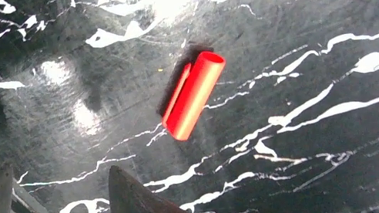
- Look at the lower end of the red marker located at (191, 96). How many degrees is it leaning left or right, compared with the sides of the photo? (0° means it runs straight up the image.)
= Left by 26°.
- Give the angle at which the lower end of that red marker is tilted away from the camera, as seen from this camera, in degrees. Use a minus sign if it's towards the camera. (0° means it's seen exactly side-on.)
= 25
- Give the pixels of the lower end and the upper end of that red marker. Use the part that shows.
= (171, 137) and (212, 52)
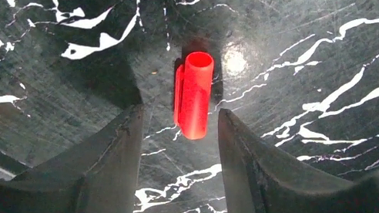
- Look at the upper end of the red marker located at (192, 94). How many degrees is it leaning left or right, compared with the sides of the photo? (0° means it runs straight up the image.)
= Right by 6°.
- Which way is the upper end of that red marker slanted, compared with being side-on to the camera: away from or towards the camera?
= Towards the camera.
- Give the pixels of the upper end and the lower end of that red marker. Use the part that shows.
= (196, 51) and (188, 139)
